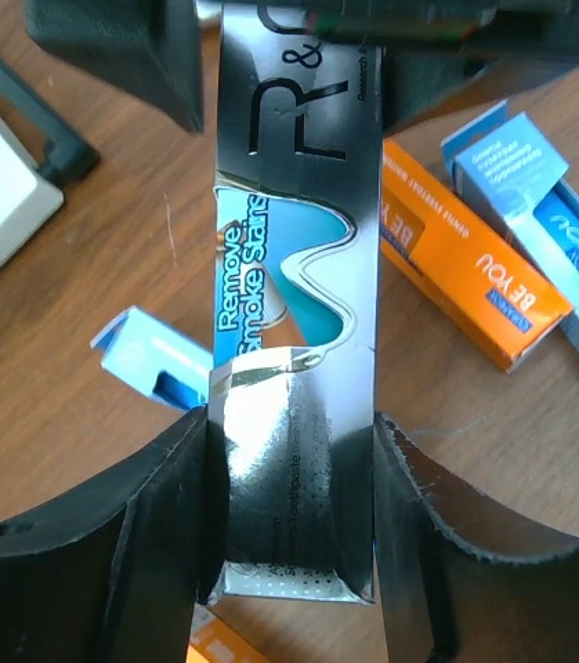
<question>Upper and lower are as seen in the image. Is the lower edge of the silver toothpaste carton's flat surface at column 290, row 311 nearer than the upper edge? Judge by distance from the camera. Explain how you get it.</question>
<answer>Normal (right, down, forward): x=-0.06, y=-0.13, z=-0.99
Result: yes</answer>
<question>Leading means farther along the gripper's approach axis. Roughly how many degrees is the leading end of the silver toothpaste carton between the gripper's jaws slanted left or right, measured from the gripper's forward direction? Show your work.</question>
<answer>Ends: upper column 301, row 5; lower column 292, row 604
Axis, lower to upper (right, down, forward): x=0.02, y=-0.99, z=0.13
Fingers: x=0.03, y=-0.74, z=0.67
Result: 0°</answer>
